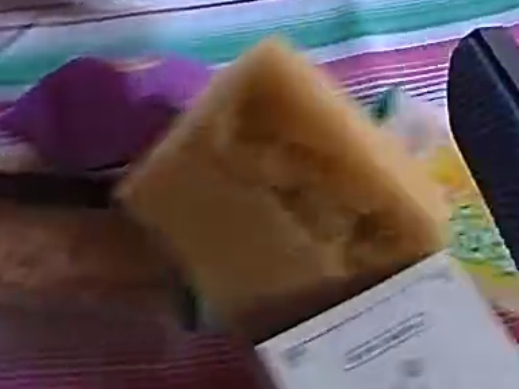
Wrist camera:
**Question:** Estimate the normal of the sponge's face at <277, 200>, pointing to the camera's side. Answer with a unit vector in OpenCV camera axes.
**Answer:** (-0.09, 0.37, -0.92)

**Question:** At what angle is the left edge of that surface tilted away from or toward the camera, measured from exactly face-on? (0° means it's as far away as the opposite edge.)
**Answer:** Away by 4°

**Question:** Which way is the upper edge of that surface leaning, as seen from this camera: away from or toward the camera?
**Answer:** Toward

